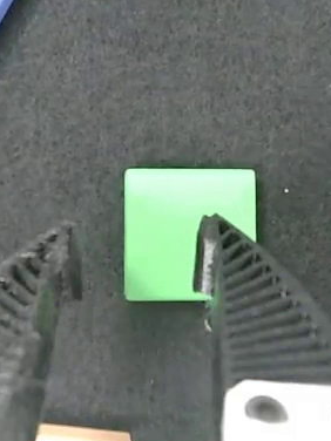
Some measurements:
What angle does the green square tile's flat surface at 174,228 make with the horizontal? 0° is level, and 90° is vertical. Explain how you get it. Normal (right, down, forward): (0.11, 0.02, -0.99)
Up: (0.09, 0.01, -1.00)
Result: 2 degrees
